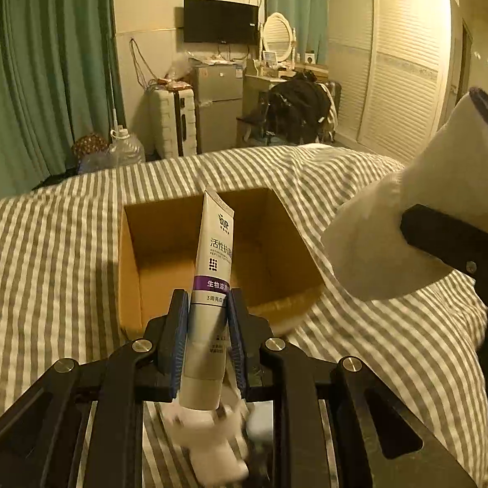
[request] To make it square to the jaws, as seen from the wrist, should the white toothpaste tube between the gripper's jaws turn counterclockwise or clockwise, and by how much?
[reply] turn it counterclockwise by 8°
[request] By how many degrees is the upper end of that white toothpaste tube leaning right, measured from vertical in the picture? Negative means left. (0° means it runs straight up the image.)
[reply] 6
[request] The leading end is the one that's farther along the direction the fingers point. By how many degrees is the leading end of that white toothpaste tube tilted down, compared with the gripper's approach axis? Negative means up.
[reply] -48
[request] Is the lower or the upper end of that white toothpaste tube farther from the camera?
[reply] the upper end
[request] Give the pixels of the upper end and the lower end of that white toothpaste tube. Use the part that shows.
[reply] <221, 188> and <198, 409>
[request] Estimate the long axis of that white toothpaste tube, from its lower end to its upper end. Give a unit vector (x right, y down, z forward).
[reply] (0.04, -0.91, 0.42)
